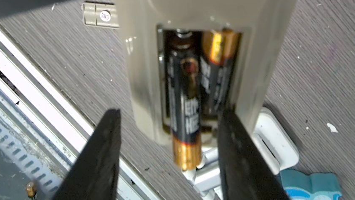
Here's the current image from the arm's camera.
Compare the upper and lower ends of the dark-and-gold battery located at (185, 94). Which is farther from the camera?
The lower end

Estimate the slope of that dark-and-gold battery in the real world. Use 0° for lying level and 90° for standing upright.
6°

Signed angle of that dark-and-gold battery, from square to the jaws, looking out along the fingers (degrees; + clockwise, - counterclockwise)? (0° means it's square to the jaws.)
-1

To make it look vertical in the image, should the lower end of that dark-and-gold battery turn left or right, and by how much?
0°

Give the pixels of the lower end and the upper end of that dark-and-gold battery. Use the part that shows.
(185, 170) and (185, 30)

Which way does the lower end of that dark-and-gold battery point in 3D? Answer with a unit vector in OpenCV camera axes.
(0.01, 0.68, 0.73)

